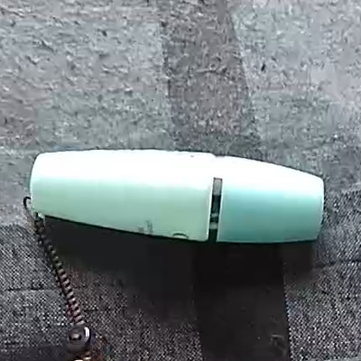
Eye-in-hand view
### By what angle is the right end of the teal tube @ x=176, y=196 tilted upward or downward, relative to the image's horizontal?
downward by 5 degrees

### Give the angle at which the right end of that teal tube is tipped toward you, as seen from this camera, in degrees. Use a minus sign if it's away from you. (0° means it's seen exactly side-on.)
6

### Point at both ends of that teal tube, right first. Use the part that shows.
x=324, y=211 and x=27, y=184

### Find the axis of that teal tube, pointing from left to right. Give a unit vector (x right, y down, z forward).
(0.99, 0.08, -0.10)

